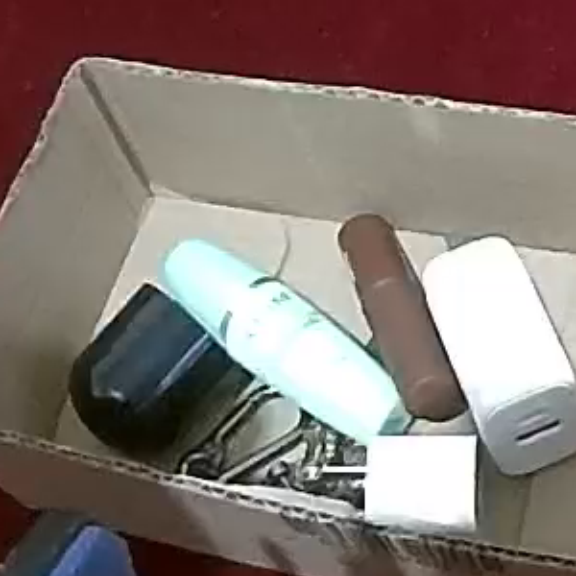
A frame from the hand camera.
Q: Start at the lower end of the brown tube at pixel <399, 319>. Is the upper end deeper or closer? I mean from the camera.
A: Deeper.
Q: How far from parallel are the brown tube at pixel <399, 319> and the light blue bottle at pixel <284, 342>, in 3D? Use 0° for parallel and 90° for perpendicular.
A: 36°.
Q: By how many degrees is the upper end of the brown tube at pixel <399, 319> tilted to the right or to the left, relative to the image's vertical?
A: 22° left.
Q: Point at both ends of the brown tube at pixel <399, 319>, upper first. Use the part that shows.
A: <359, 215> and <441, 423>
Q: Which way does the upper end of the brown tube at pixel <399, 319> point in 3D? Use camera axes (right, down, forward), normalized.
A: (-0.20, -0.67, 0.71)
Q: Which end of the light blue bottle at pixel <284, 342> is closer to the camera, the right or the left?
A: Right.
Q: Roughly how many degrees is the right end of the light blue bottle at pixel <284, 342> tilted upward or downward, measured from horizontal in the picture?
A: 37° down.
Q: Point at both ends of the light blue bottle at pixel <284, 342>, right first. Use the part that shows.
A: <402, 429> and <168, 252>
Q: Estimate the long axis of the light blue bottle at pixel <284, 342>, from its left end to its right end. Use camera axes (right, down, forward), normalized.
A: (0.73, 0.53, -0.44)
